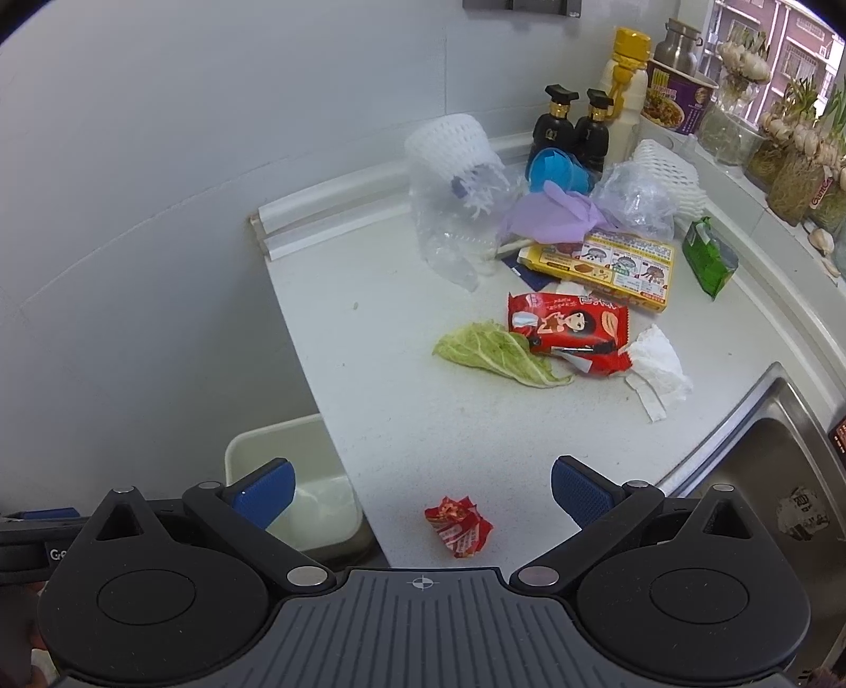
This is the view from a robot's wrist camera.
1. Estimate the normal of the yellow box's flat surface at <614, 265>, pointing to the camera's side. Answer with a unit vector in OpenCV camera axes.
(-0.23, -0.28, -0.93)
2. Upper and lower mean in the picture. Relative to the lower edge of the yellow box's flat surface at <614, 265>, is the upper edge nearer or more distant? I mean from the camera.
more distant
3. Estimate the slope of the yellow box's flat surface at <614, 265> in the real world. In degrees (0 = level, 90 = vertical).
22°
